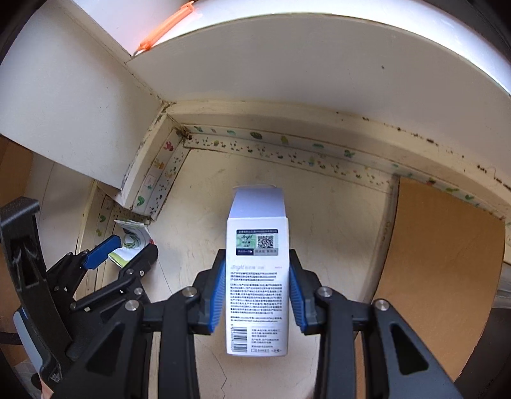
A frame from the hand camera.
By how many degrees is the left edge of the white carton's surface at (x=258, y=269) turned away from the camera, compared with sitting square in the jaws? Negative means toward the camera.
7

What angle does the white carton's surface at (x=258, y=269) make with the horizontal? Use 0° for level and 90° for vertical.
11°

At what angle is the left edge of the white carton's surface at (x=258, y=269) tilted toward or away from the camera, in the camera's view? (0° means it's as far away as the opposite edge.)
6° away from the camera

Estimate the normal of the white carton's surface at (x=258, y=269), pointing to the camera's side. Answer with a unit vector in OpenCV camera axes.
x=-0.13, y=-0.26, z=-0.96

